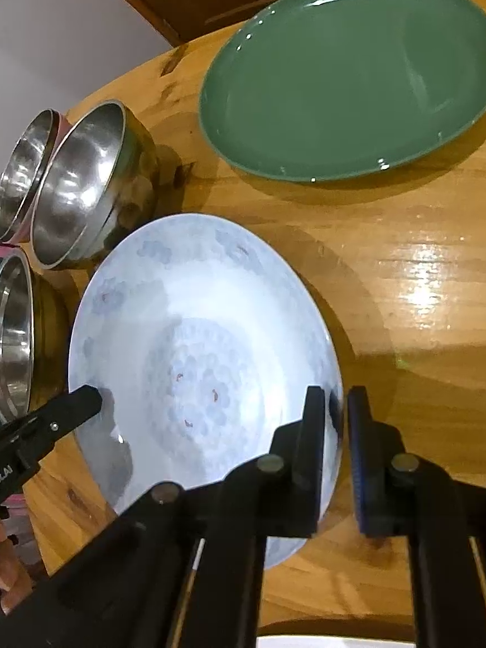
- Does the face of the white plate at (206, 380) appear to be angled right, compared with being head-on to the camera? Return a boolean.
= False
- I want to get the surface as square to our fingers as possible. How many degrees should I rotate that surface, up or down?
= Turn it 21 deg down
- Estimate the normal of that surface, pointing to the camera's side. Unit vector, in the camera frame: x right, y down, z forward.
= [-0.52, -0.05, -0.85]
